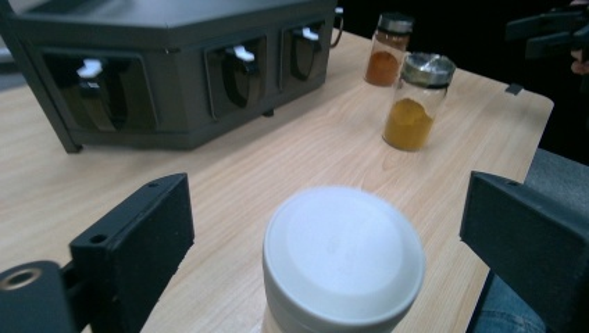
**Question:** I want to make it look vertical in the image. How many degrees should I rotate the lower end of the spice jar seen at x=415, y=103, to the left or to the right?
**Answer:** Turn it right by 17°.

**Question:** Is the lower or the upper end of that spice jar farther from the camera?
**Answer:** Lower.

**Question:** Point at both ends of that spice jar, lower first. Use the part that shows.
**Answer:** x=401, y=149 and x=431, y=53

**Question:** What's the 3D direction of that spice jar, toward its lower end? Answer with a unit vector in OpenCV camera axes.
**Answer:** x=-0.04, y=0.79, z=0.62

